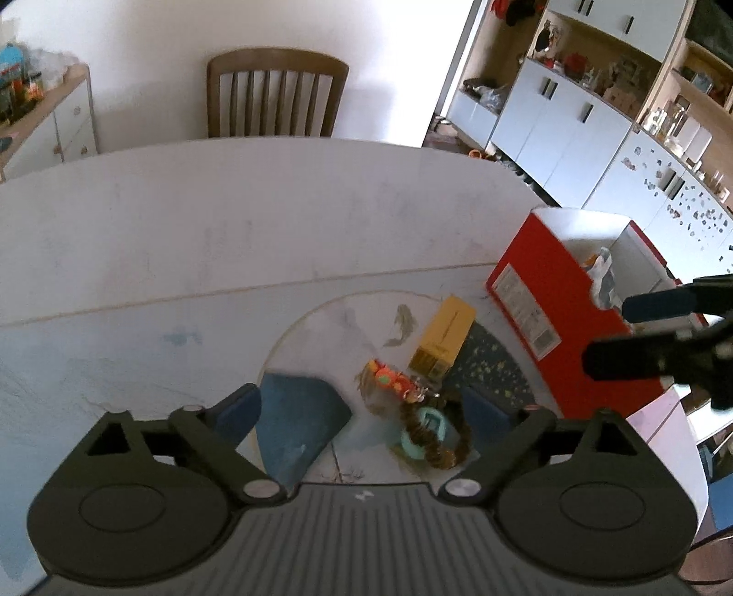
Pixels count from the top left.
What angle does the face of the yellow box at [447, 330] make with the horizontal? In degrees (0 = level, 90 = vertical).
7 degrees.

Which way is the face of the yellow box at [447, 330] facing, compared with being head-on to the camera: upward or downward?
Upward.

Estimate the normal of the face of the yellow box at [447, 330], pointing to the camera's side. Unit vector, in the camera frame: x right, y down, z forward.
[0.15, -0.68, -0.72]

